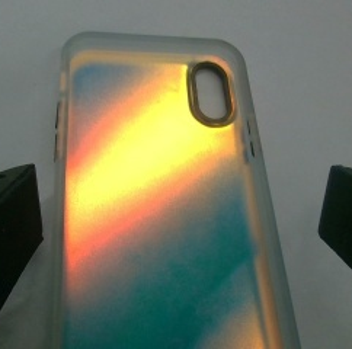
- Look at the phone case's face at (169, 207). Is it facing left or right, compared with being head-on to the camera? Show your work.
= Normal (right, down, forward): x=0.23, y=-0.36, z=-0.90
Result: right
